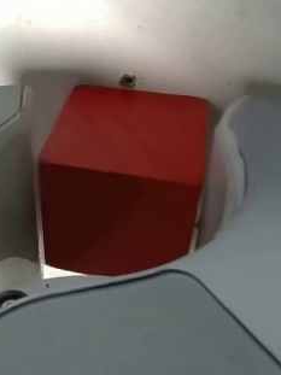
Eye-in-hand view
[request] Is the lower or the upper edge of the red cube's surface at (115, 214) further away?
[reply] The lower edge.
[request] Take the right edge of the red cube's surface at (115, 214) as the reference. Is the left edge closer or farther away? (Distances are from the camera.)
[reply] Farther away.
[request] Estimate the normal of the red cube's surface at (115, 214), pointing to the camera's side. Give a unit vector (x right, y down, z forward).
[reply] [-0.11, 0.55, -0.83]
